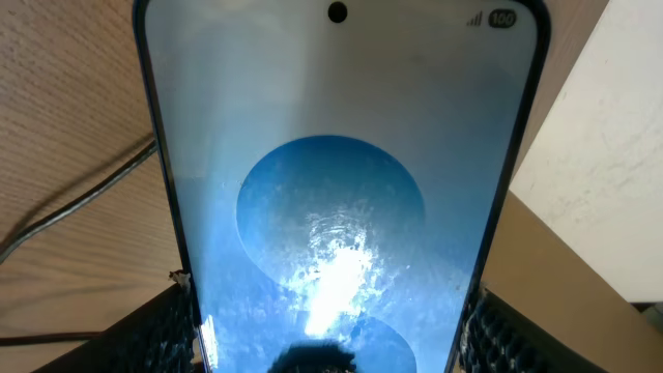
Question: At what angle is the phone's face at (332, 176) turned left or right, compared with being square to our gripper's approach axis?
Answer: 2° left

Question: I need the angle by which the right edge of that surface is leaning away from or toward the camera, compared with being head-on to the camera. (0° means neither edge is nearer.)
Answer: 2° toward the camera

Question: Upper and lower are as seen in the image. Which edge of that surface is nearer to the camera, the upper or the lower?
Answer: The upper edge

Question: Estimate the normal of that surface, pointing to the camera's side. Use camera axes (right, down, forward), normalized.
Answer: x=-0.04, y=0.32, z=-0.95

